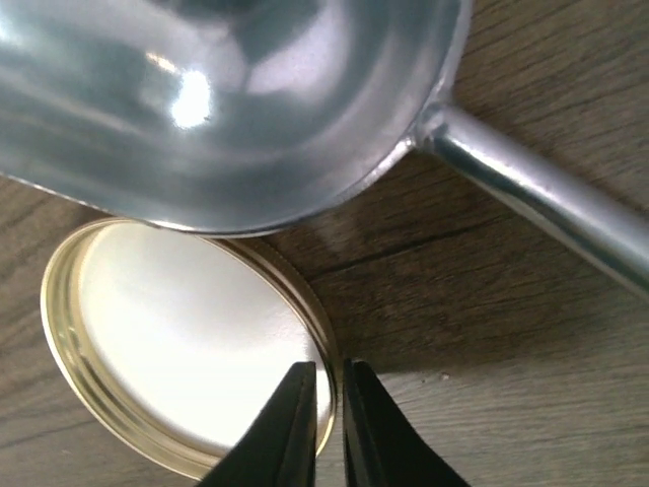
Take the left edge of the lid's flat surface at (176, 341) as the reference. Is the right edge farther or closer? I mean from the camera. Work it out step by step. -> Normal (right, down, forward): x=-0.26, y=0.38, z=-0.89
Result: closer
